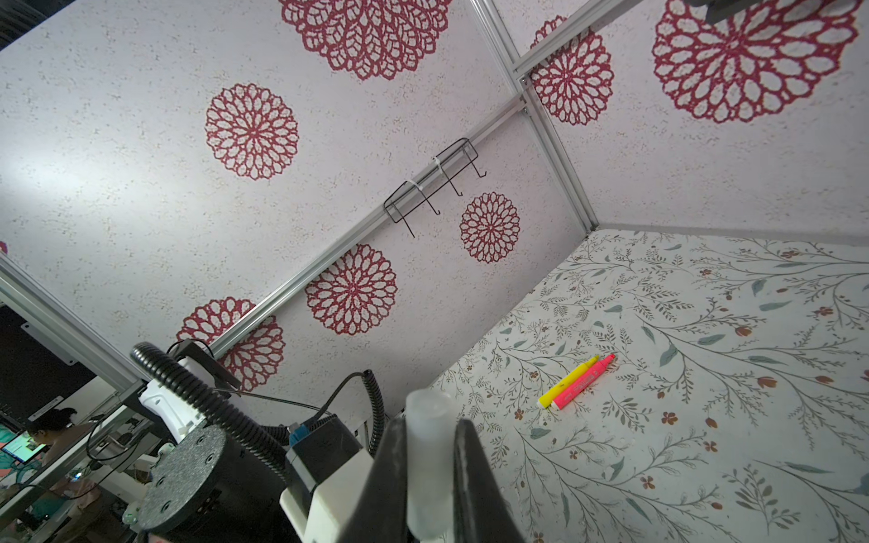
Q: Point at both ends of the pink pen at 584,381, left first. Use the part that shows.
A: 555,406 and 614,354
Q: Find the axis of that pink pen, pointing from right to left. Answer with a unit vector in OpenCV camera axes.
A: [-0.79, 0.61, -0.05]
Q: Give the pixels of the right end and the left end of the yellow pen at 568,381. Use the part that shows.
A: 598,356 and 539,405
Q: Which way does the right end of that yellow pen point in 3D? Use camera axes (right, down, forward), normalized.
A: [0.80, -0.60, 0.03]
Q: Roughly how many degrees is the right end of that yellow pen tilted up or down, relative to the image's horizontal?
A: 40 degrees up
